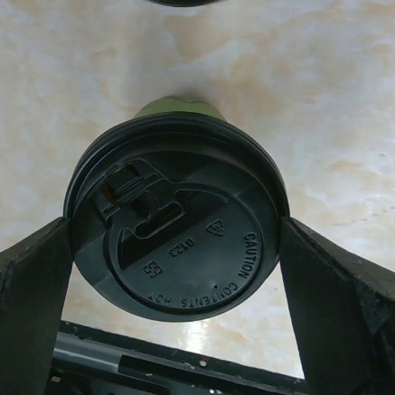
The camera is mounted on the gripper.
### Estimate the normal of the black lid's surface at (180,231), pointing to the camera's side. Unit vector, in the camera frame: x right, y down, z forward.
(0.04, 0.42, -0.90)

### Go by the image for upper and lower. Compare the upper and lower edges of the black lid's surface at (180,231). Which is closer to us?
The upper edge

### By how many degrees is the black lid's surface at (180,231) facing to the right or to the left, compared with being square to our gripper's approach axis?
1 degree to the left

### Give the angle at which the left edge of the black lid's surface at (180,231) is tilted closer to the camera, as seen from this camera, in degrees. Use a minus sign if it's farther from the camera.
0

